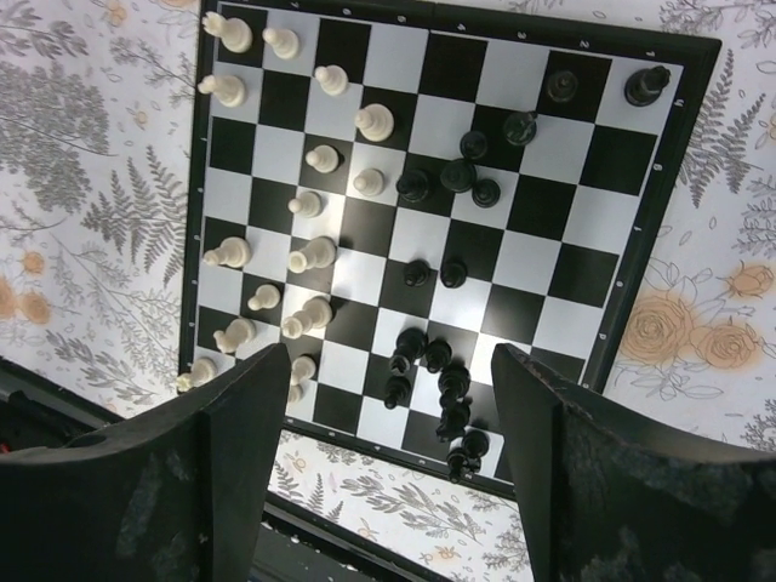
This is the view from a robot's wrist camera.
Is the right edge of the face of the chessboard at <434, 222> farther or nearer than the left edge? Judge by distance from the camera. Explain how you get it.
Normal (right, down, forward): x=-0.25, y=0.23, z=-0.94
Result: Nearer
